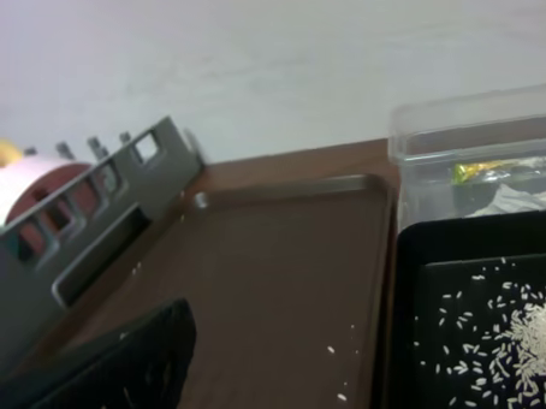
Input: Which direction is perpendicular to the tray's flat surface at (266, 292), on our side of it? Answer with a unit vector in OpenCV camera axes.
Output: [-0.30, -0.83, -0.47]
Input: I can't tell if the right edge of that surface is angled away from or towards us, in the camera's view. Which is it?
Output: towards us
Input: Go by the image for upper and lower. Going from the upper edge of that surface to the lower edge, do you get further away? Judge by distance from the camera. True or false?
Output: false
